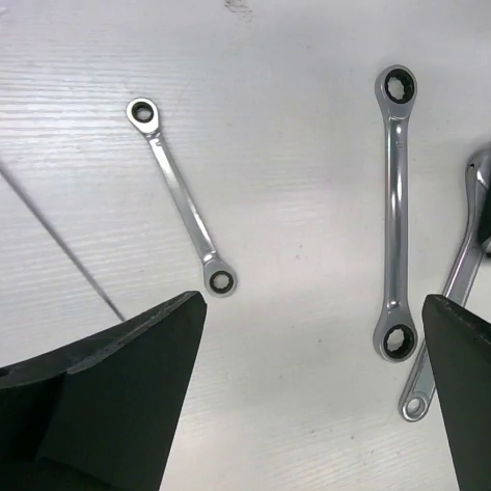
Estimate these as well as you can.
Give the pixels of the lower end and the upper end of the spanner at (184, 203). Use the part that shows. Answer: (227, 296) and (136, 99)
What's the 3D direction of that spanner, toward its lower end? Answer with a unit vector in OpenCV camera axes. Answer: [0.40, 0.91, 0.09]
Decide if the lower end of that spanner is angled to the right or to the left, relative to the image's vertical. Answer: right
